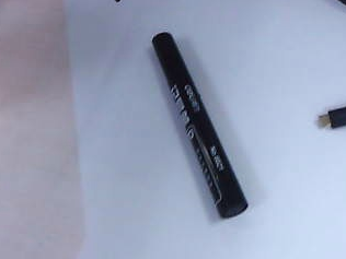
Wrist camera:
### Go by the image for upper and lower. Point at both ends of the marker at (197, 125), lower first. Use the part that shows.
(235, 215) and (159, 33)

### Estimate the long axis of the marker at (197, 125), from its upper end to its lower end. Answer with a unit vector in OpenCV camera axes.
(0.30, 0.80, -0.52)

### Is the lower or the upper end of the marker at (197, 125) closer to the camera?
the lower end

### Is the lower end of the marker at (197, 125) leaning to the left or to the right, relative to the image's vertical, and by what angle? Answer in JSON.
{"direction": "right", "degrees": 23}

